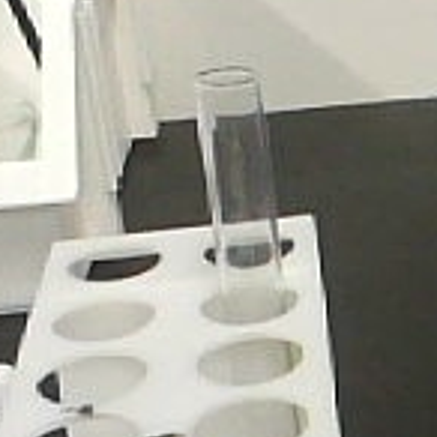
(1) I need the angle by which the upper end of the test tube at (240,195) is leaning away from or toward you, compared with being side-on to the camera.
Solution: 31 degrees toward
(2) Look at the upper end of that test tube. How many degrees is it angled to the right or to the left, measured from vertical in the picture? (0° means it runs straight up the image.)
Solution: 6 degrees left
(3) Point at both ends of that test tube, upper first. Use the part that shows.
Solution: (226,67) and (253,321)
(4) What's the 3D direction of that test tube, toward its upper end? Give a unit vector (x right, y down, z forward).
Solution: x=-0.09, y=-0.85, z=-0.52
